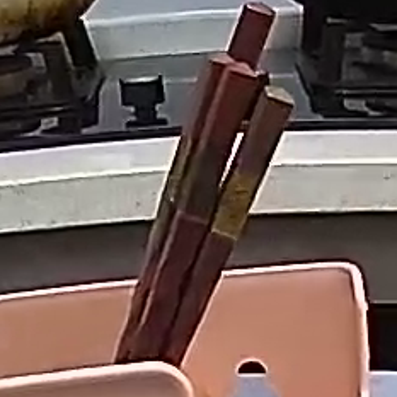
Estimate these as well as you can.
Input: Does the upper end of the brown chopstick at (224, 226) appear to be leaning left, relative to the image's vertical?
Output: no
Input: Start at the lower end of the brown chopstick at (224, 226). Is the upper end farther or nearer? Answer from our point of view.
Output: nearer
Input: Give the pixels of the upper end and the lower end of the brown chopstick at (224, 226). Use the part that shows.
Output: (281, 91) and (168, 361)
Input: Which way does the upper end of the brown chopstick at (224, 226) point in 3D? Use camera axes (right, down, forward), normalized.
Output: x=0.34, y=-0.86, z=-0.39
